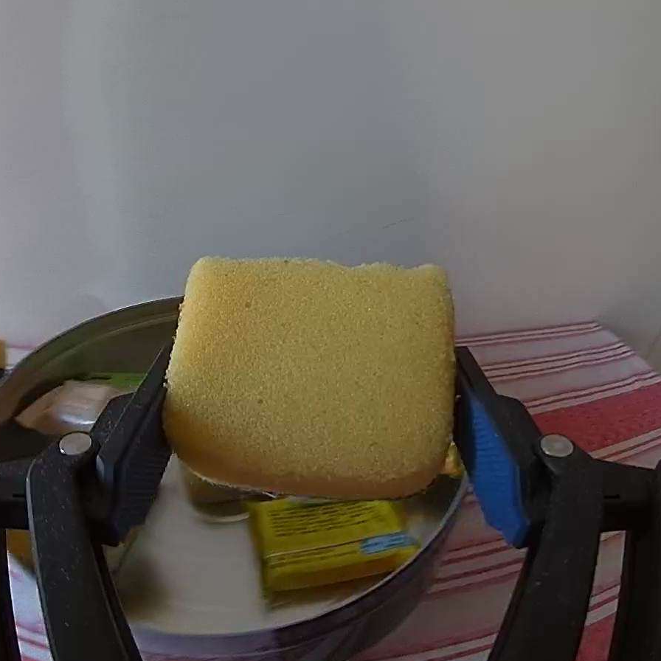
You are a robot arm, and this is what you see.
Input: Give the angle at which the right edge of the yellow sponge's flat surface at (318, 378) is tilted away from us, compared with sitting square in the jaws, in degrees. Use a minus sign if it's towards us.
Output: -3
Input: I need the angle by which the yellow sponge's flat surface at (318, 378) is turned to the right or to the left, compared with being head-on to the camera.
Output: left by 1°
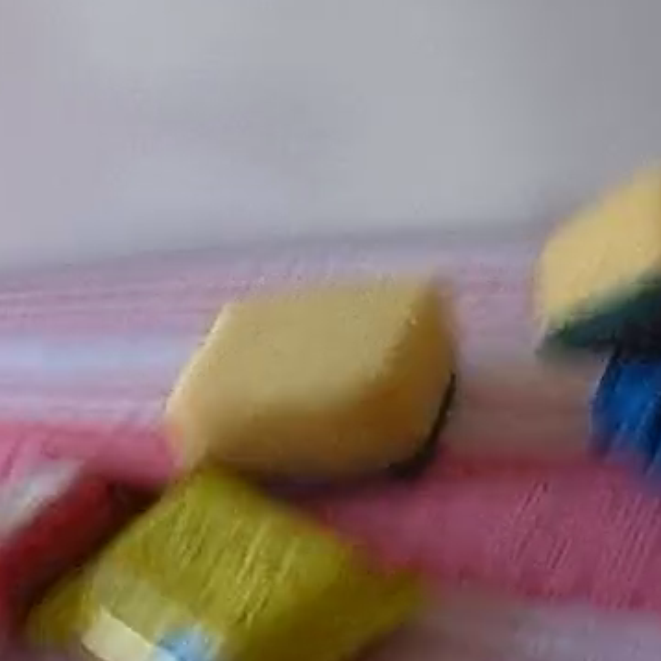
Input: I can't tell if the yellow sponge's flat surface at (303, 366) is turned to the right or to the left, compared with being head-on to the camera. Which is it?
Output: left
